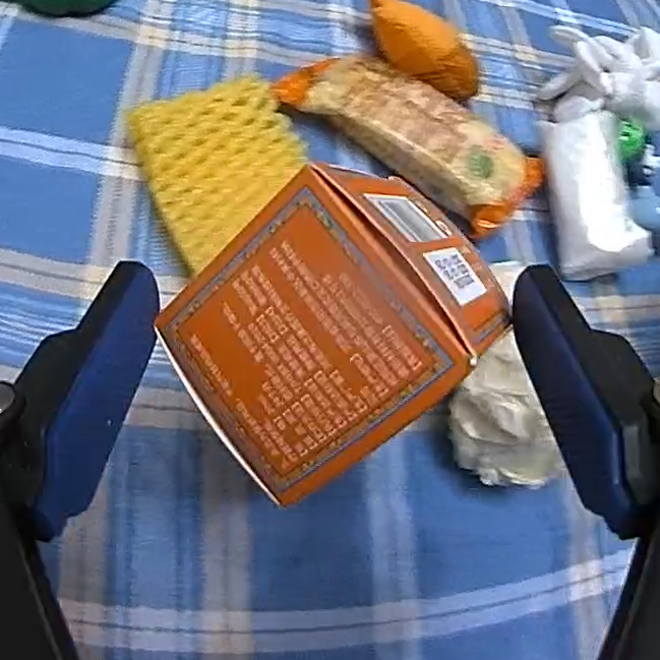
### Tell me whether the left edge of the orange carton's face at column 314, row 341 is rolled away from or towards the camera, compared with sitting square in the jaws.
Away.

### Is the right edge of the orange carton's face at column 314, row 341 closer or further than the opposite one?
Closer.

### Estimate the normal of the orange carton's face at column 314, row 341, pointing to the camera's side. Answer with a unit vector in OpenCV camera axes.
(-0.36, 0.15, -0.92)

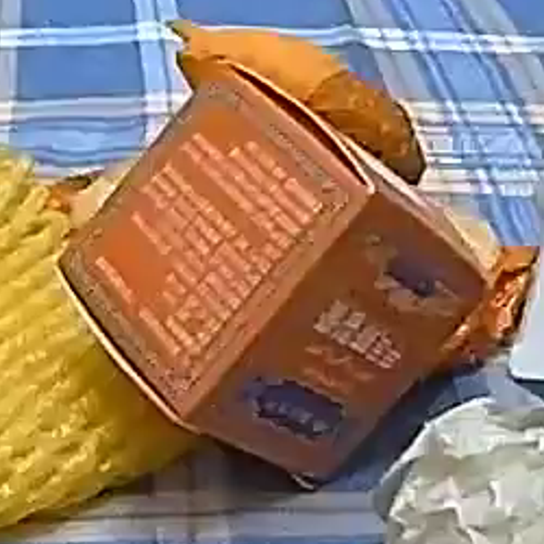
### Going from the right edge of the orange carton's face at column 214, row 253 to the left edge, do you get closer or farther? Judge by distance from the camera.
Farther.

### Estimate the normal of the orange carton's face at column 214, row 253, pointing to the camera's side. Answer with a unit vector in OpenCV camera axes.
(-0.53, -0.34, -0.77)

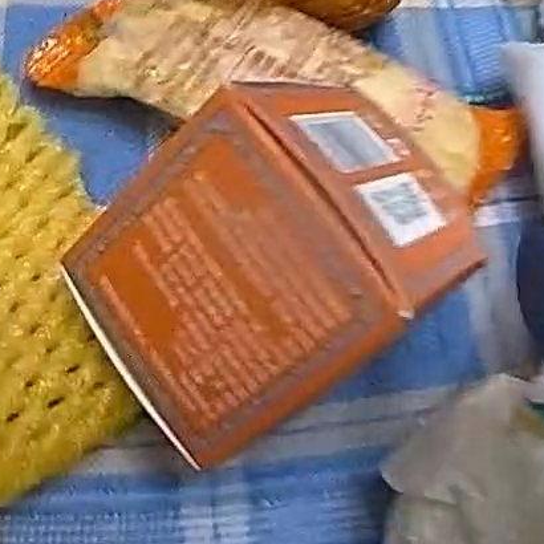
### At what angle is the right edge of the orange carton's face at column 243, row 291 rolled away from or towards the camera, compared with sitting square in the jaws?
Towards by 28°.

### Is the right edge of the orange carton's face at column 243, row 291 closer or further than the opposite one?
Closer.

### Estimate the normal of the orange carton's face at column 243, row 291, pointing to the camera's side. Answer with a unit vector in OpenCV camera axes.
(-0.43, 0.16, -0.89)

